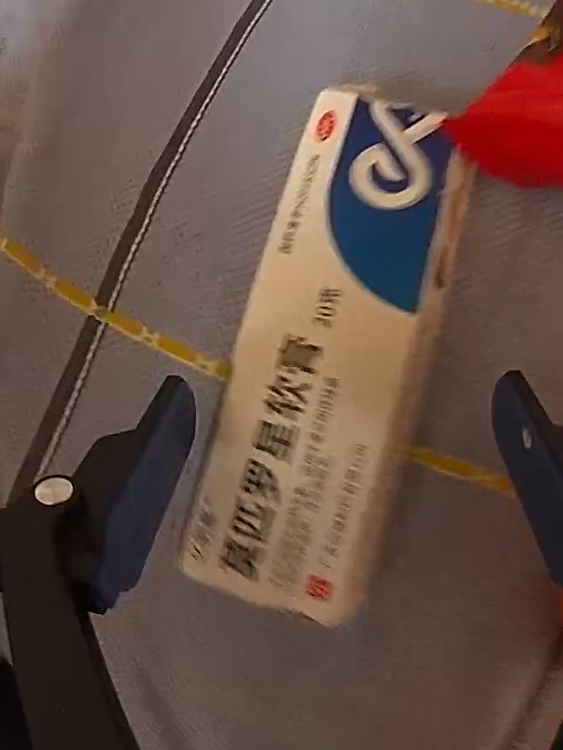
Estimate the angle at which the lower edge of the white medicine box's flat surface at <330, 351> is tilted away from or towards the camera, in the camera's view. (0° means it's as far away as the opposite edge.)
1 degree away
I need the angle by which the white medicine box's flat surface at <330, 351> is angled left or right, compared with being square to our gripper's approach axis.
7 degrees left
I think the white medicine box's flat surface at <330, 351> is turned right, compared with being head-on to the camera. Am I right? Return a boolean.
false
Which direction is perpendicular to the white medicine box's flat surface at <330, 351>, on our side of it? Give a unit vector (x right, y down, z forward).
(-0.24, 0.06, -0.97)
